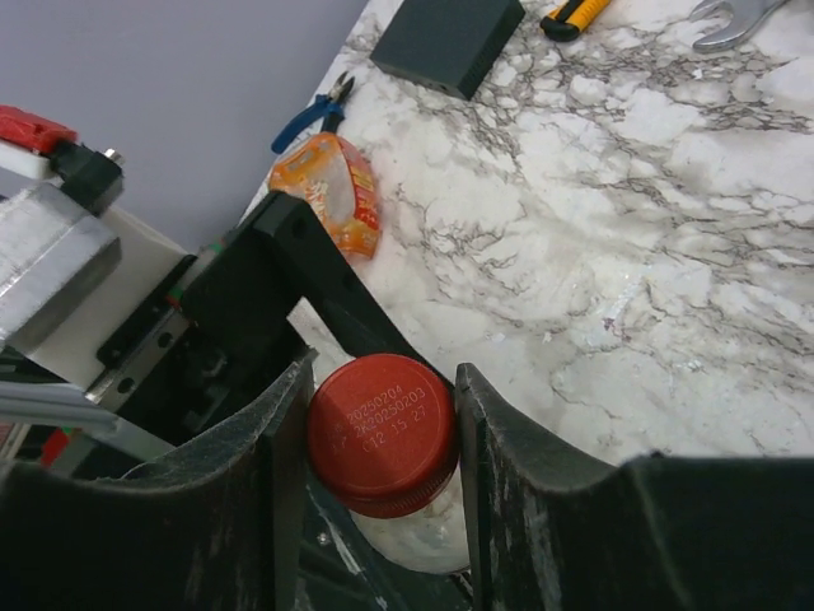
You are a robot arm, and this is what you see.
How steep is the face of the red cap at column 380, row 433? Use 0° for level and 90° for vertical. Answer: 31 degrees
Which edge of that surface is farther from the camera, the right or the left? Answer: the left edge
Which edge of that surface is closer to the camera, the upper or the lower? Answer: the lower edge
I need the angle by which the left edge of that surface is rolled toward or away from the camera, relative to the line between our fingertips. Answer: 7 degrees away from the camera
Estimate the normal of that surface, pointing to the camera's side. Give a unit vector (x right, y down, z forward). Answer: (-0.15, -0.55, -0.82)
